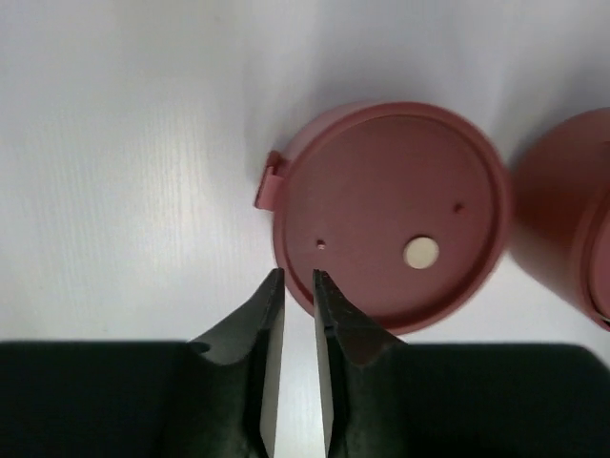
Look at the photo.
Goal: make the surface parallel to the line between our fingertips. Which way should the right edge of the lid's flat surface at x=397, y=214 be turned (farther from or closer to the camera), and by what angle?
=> turn it 6° closer to the camera
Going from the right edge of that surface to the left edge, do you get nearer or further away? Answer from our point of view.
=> nearer
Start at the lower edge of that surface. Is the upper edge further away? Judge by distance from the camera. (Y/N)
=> N
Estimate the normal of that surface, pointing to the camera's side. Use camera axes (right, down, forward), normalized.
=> (0.10, 0.32, -0.94)
